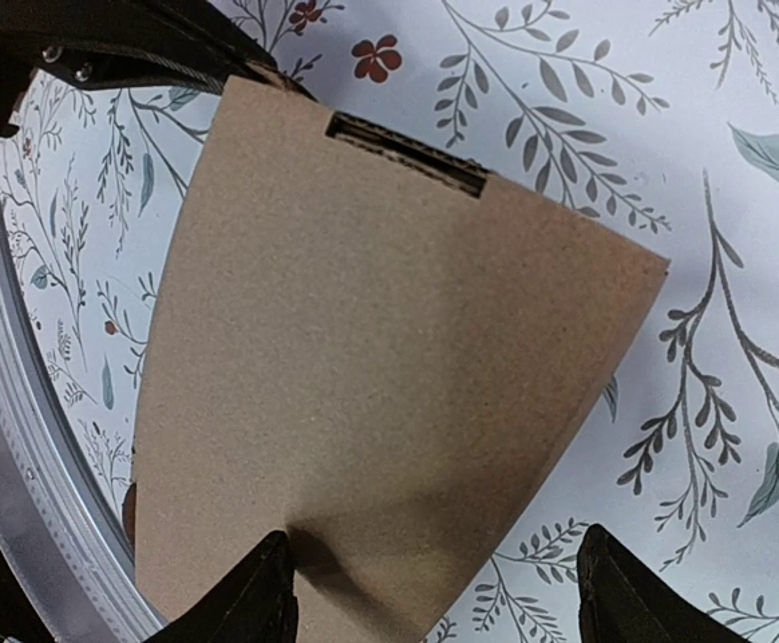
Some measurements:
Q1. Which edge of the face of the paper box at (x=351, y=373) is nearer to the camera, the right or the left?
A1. Right

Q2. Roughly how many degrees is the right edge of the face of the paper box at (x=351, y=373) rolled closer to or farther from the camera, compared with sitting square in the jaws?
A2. Closer by 20 degrees

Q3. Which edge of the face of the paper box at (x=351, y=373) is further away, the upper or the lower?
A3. Lower

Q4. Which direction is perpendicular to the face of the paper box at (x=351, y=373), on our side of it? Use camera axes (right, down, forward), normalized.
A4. (-0.42, 0.17, -0.89)

